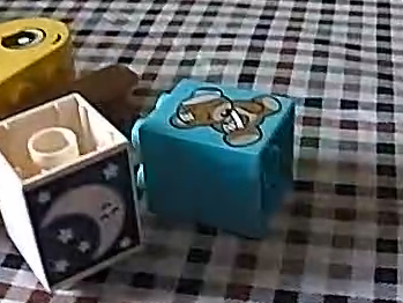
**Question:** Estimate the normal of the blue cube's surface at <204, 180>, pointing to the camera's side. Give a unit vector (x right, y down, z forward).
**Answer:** x=-0.42, y=0.50, z=-0.75

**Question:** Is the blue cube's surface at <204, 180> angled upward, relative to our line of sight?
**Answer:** no

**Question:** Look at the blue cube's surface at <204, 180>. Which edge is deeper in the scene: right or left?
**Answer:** left

